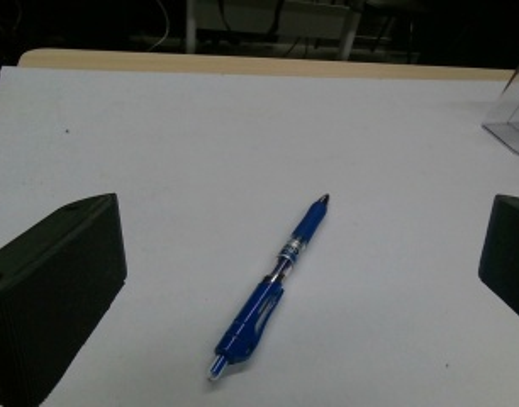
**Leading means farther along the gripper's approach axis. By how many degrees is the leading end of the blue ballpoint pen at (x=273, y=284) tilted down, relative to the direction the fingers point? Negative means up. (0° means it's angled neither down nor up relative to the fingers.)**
-21

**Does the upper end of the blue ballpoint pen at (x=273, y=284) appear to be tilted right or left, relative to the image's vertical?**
right

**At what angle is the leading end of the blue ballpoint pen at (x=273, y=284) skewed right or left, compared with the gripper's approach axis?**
26 deg right

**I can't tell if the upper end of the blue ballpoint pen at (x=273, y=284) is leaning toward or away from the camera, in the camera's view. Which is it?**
away from the camera

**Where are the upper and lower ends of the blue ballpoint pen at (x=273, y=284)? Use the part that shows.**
(x=326, y=194) and (x=215, y=382)

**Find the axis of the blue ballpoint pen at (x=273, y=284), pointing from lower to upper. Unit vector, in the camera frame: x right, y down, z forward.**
(0.45, -0.57, 0.69)

